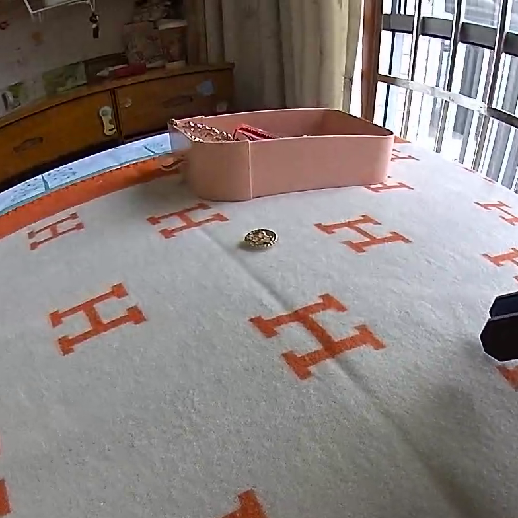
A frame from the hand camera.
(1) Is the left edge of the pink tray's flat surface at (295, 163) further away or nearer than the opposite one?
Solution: nearer
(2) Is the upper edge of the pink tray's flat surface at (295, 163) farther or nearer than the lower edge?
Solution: nearer
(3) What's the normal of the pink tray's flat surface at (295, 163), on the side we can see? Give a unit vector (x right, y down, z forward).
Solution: x=0.36, y=0.48, z=-0.80
